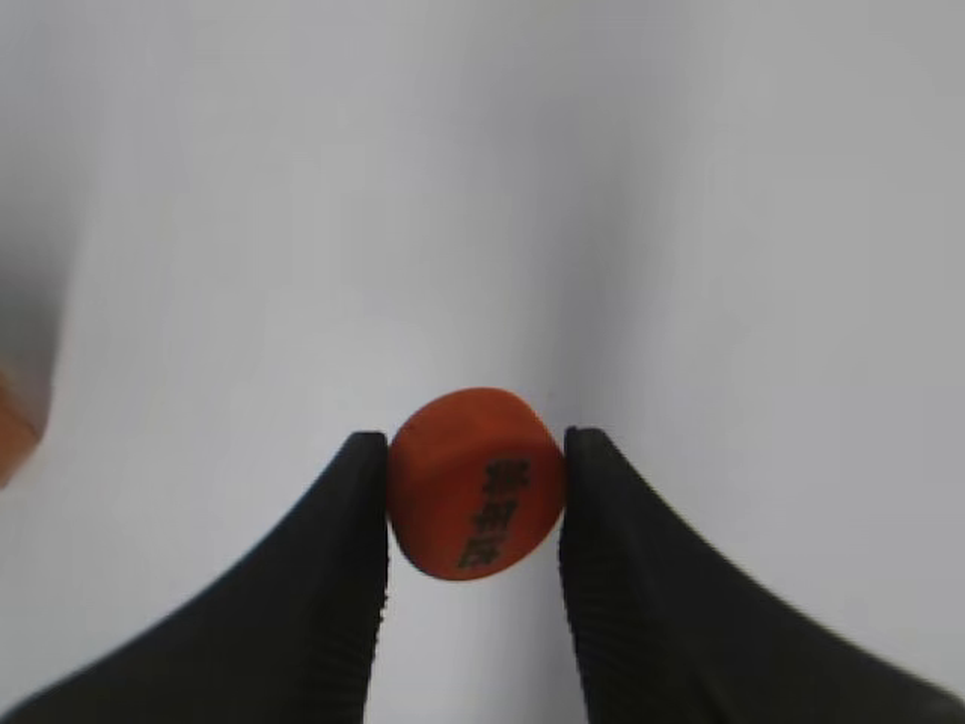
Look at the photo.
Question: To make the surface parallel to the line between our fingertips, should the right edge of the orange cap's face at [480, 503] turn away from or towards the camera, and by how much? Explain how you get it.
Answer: Normal (right, down, forward): (0.24, 0.47, -0.85)
Line between the fingertips: (1.00, -0.01, 0.02)
Result: Turn it 12° towards the camera

